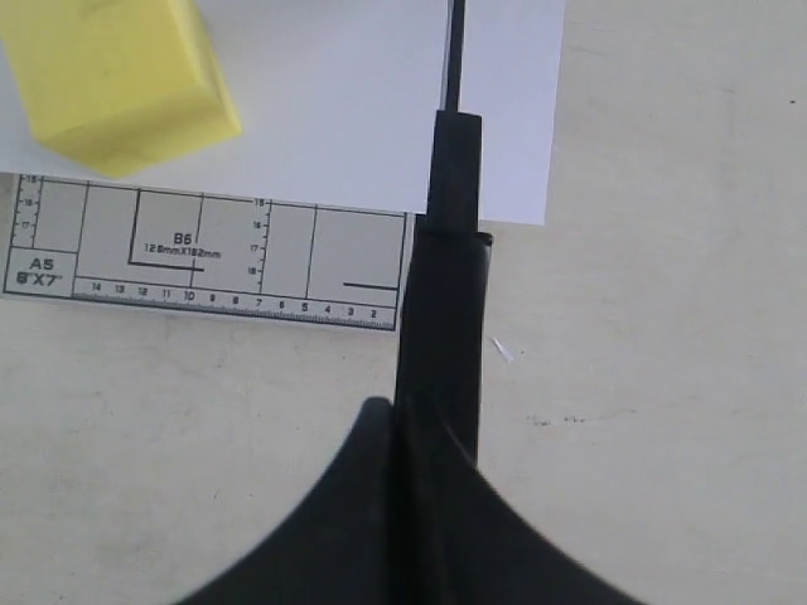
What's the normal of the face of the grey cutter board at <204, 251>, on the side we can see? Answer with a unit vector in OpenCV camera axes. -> [-0.02, -0.03, -1.00]
